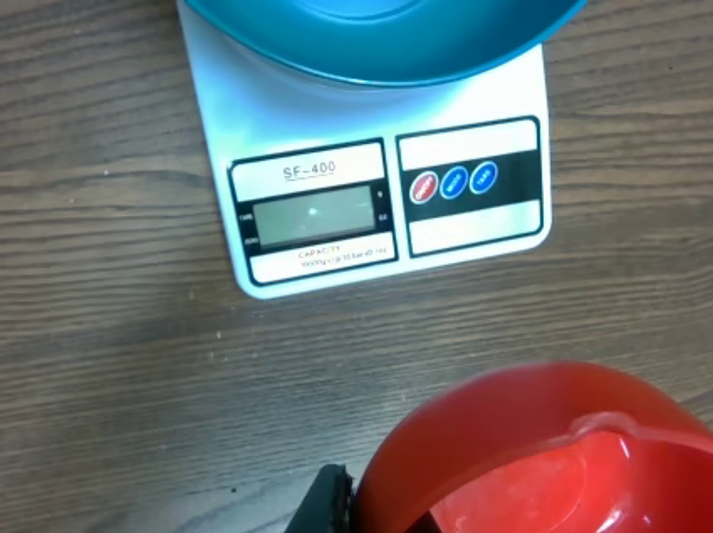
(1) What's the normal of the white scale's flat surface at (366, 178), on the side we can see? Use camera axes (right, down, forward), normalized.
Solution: x=0.17, y=0.21, z=-0.96
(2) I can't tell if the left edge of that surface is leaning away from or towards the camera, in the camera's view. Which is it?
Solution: towards the camera
